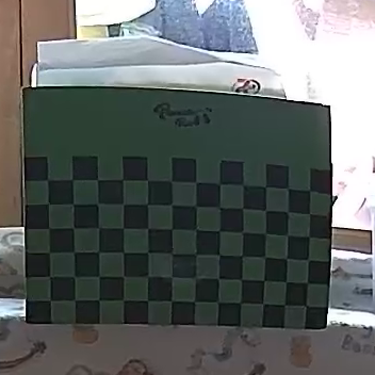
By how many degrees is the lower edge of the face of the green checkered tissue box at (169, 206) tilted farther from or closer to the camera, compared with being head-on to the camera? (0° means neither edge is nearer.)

closer to the camera by 1°

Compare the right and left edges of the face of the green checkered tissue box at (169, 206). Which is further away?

the right edge

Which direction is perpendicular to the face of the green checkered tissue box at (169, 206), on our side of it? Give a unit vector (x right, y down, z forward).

[0.19, -0.04, -0.98]

